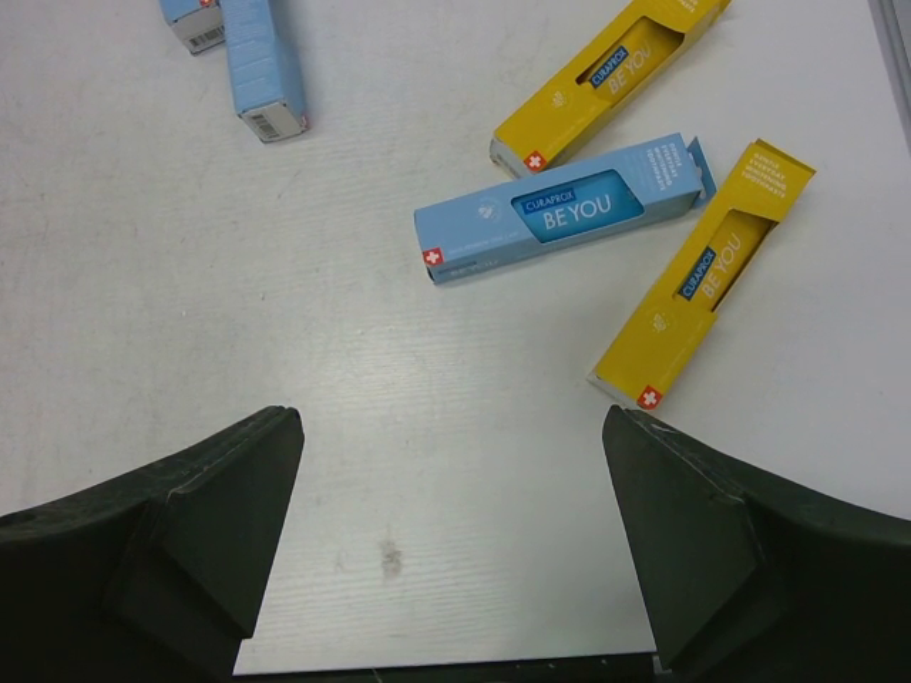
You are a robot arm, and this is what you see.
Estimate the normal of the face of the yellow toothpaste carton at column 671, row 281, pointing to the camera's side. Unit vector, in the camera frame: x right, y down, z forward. x=-0.11, y=-0.19, z=-0.98
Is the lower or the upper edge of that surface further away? the upper edge
